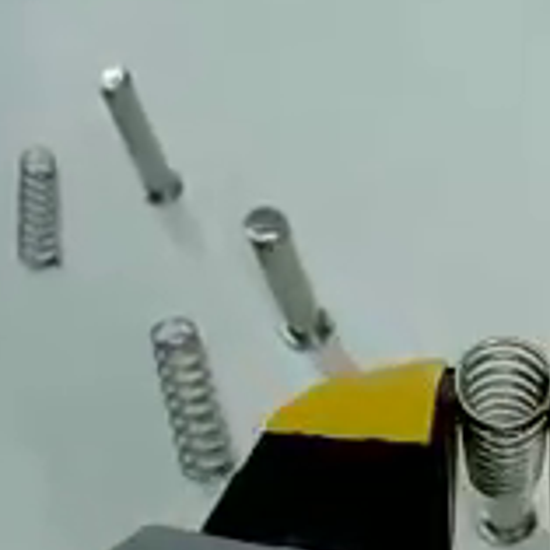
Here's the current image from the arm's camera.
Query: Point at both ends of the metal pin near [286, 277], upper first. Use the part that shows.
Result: [258, 208] and [316, 346]
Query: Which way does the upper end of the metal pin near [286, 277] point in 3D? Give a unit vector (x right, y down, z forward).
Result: [-0.23, -0.55, -0.80]
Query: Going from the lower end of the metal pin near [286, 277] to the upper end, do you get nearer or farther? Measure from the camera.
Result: Nearer.
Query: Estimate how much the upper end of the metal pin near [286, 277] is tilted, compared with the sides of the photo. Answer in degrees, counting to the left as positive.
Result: 23
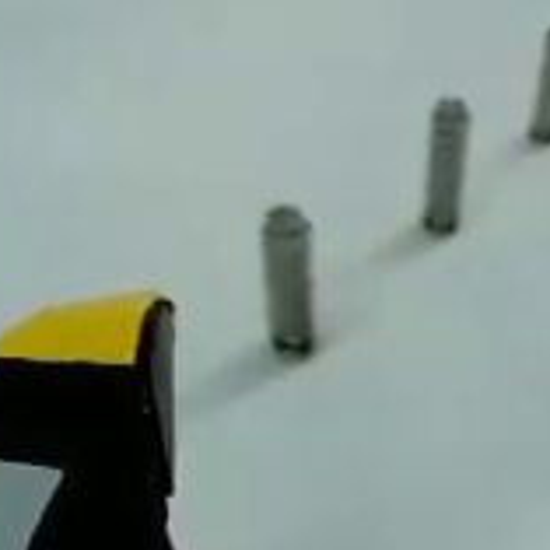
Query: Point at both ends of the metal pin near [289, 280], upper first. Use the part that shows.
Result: [285, 208] and [294, 352]
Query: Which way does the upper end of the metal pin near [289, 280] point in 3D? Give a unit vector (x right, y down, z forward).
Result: [-0.04, -0.73, -0.68]
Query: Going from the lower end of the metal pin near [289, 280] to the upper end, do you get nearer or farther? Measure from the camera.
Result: Nearer.
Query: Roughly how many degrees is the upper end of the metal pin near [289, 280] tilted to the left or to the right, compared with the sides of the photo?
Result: Left by 4 deg.
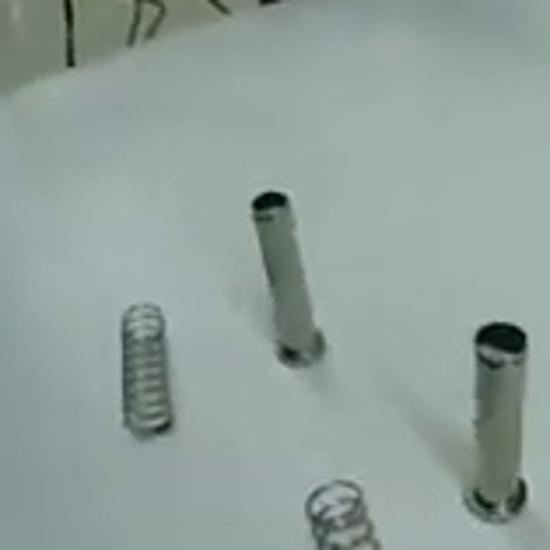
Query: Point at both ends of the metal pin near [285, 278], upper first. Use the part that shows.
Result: [268, 191] and [303, 365]
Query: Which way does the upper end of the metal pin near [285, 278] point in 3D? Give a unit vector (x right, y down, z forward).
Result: [-0.17, -0.80, -0.57]
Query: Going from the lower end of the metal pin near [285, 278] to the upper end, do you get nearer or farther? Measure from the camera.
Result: Nearer.
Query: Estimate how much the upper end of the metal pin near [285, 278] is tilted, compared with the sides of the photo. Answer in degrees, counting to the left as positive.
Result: 11
